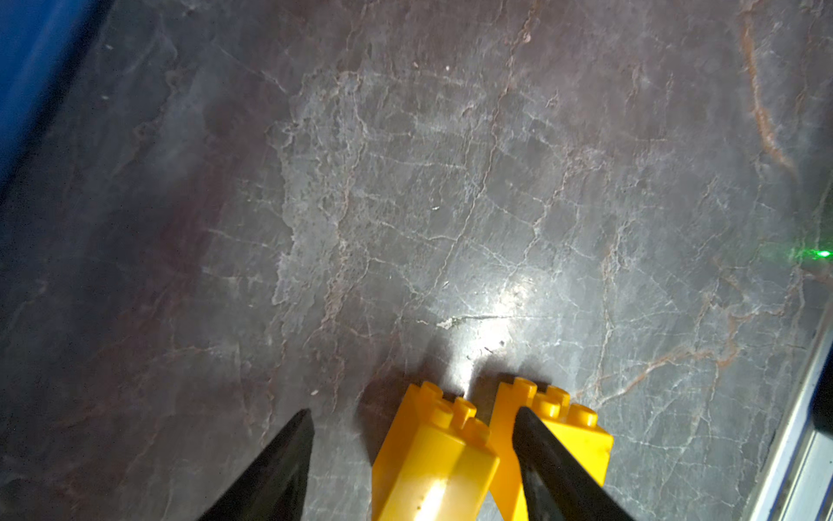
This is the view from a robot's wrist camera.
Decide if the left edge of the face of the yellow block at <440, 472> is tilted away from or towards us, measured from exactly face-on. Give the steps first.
Normal (right, down, forward): [0.11, 0.04, -0.99]
Result: towards
